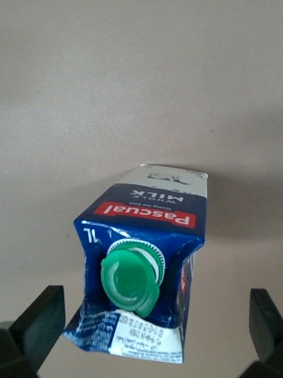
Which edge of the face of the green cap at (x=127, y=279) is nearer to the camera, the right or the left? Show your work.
Normal (right, down, forward): [-0.25, 0.11, -0.96]
Result: right
